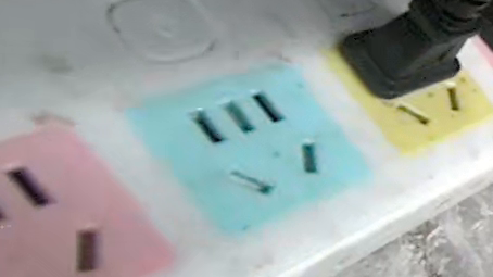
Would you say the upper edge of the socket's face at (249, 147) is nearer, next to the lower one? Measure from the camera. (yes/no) no
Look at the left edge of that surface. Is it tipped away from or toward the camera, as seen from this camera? toward the camera
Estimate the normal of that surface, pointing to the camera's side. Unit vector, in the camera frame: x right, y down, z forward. (0.32, -0.47, -0.82)
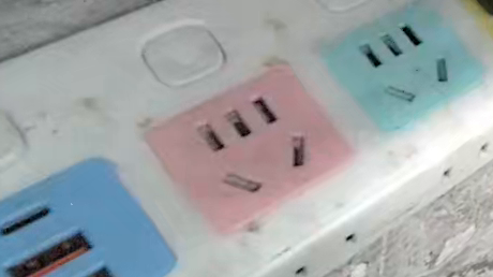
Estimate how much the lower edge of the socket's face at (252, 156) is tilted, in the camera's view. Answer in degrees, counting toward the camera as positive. 27
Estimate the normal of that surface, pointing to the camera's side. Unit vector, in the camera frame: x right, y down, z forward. (-0.13, -0.47, -0.87)
